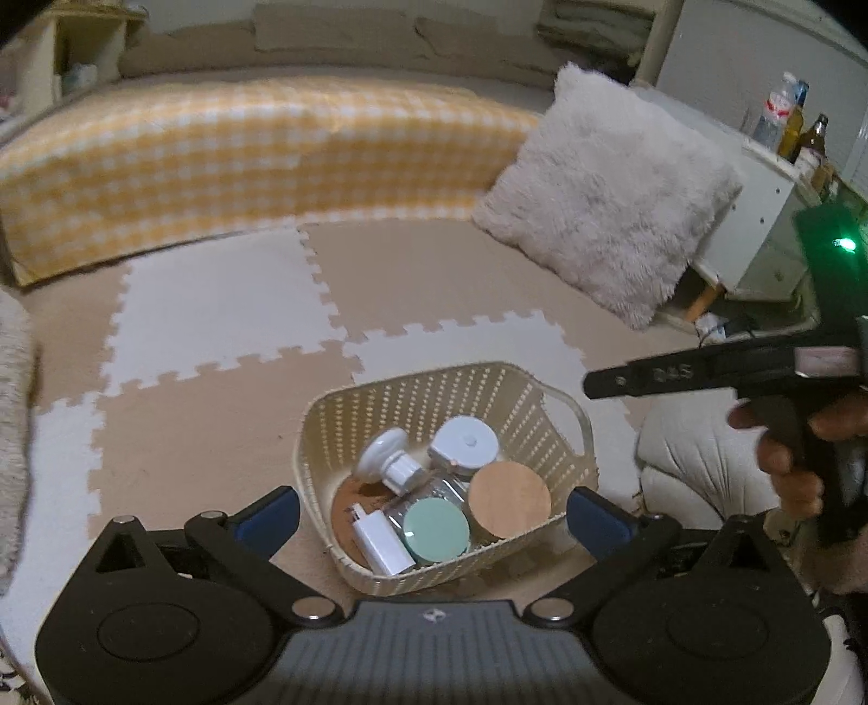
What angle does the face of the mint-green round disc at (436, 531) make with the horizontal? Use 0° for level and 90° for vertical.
2 degrees.

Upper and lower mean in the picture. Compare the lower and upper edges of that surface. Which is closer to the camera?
The lower edge.

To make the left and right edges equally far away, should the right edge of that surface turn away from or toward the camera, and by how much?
Turn it toward the camera by 15 degrees.

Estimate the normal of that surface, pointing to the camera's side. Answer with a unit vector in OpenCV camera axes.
x=0.23, y=-0.71, z=-0.66

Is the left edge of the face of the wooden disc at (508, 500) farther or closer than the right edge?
Closer.

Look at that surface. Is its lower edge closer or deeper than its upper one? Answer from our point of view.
Closer.

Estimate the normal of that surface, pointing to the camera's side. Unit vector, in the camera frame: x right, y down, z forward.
x=0.15, y=-0.70, z=-0.70

